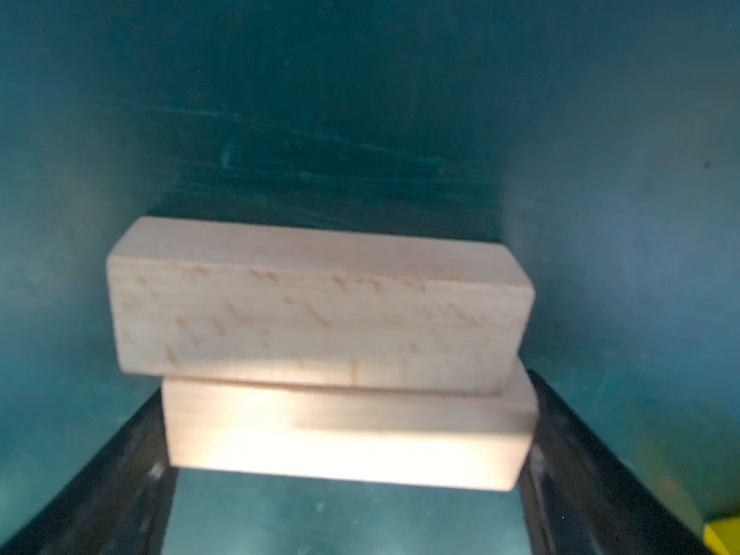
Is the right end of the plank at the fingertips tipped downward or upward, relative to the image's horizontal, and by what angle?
4 degrees down.
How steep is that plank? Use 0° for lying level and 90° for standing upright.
1 degree.
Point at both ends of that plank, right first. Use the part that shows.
[536, 327] and [100, 296]
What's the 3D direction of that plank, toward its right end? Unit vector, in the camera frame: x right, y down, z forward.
x=0.99, y=0.06, z=0.12
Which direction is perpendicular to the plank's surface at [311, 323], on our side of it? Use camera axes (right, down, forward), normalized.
x=0.08, y=0.55, z=-0.83
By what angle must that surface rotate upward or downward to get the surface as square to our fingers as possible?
Turn it 7 degrees down.
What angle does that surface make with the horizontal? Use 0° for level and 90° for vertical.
2 degrees.
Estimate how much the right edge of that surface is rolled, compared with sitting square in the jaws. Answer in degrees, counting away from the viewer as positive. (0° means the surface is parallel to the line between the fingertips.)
-1
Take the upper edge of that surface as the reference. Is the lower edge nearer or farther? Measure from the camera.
Farther.
